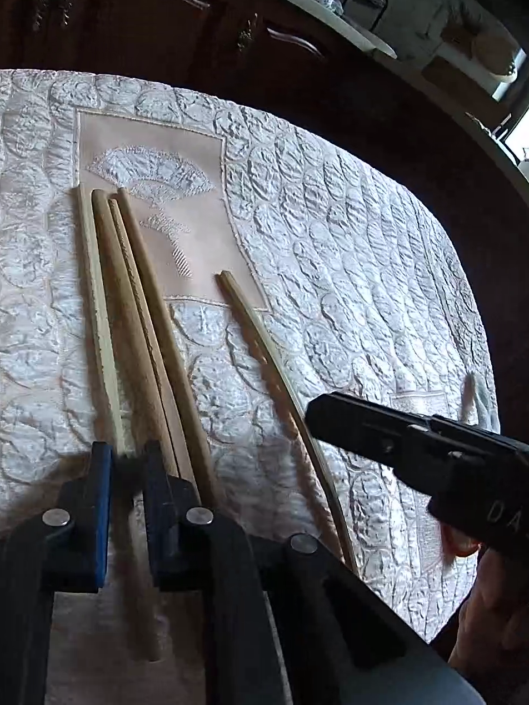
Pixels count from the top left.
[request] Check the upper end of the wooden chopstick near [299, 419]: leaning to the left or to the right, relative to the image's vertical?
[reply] Left.
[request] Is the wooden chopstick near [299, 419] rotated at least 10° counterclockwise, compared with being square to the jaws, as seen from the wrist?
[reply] Yes.
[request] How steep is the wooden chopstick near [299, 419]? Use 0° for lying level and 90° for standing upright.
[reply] 3°.
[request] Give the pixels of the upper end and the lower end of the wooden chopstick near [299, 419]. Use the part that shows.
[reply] [221, 272] and [355, 573]
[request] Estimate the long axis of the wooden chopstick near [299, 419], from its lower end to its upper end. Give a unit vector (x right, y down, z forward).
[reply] [-0.46, -0.86, 0.23]
